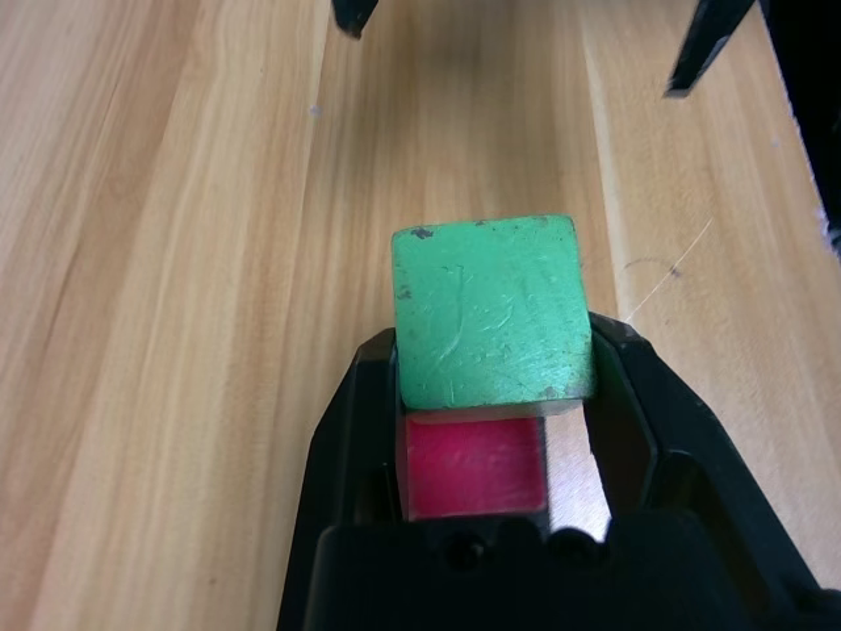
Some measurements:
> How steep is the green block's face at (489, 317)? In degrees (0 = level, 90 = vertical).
6 degrees
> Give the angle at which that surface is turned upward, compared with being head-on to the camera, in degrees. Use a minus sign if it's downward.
15
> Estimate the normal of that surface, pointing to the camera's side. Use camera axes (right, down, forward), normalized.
[-0.08, -0.27, -0.96]
